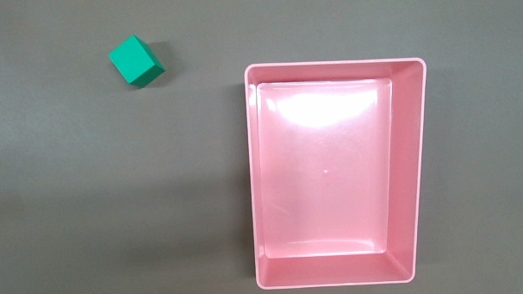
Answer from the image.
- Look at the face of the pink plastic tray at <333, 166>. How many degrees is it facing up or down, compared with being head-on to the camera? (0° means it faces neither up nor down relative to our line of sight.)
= Down by 7 degrees.
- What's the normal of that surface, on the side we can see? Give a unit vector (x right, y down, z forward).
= x=-0.04, y=0.07, z=-1.00
